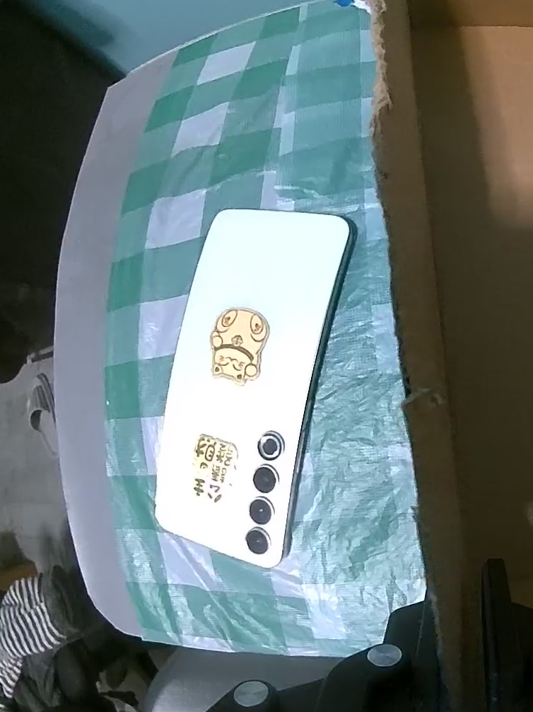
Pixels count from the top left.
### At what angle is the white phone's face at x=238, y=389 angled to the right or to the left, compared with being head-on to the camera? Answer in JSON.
{"direction": "left", "degrees": 30}

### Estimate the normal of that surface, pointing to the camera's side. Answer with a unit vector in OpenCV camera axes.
[-0.44, -0.10, -0.89]

